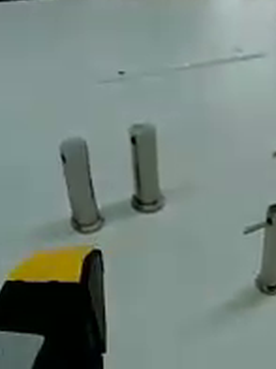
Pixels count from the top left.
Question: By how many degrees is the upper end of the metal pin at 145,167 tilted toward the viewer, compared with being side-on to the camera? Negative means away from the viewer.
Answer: 34

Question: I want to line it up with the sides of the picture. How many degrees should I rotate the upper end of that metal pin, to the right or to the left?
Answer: Turn it 4 degrees right

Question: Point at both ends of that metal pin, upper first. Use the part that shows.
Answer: 142,123 and 149,212

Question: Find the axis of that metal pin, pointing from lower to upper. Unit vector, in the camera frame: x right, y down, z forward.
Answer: [-0.07, -0.81, -0.59]

